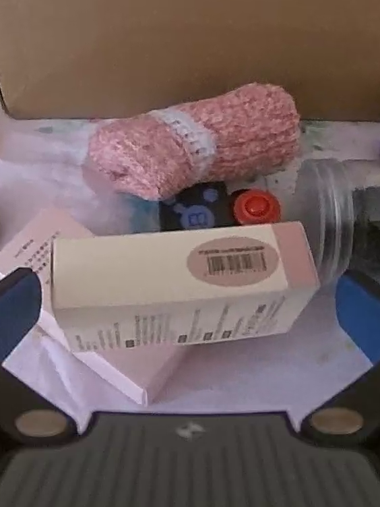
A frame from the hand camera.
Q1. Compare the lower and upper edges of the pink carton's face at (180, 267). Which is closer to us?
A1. lower

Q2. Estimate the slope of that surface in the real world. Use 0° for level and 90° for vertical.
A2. 3°

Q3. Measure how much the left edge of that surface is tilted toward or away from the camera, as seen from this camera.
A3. 5° toward

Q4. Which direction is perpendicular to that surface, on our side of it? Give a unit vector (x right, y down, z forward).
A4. [0.10, -0.47, -0.88]

